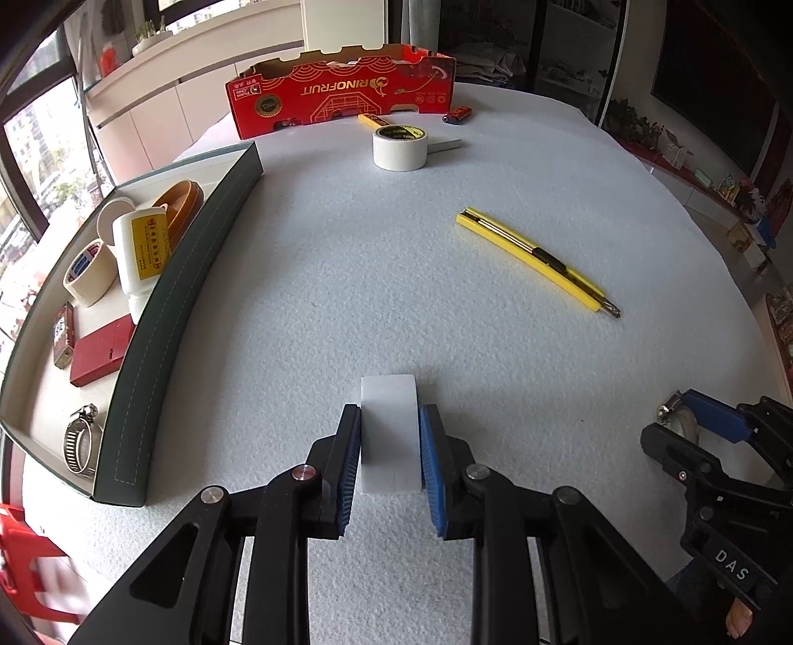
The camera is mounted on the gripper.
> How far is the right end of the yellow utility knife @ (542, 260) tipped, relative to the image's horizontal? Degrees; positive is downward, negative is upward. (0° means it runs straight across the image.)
34
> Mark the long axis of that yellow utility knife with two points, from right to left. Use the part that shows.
(619, 318) and (458, 211)
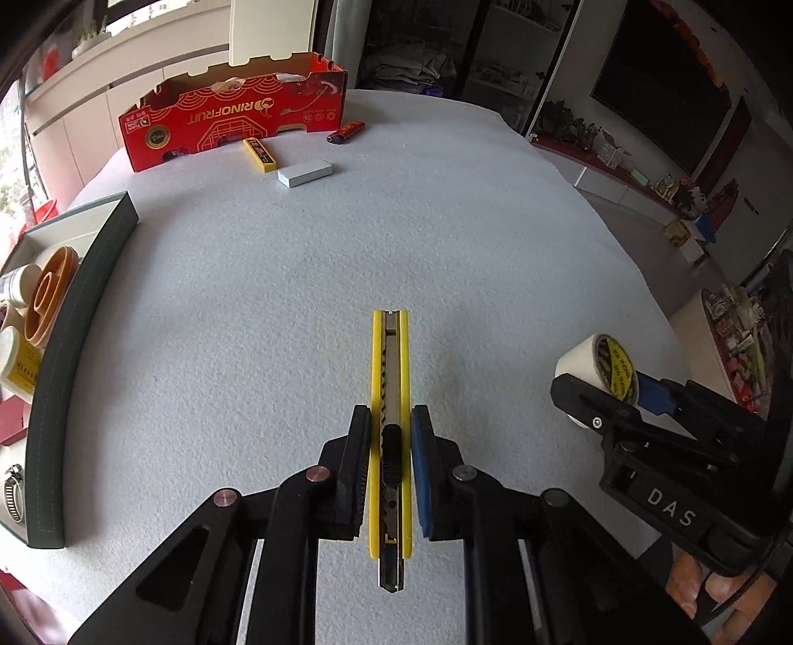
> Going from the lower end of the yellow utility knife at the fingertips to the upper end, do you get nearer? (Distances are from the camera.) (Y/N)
N
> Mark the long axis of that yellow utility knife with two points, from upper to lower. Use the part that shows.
(391, 309) and (391, 593)
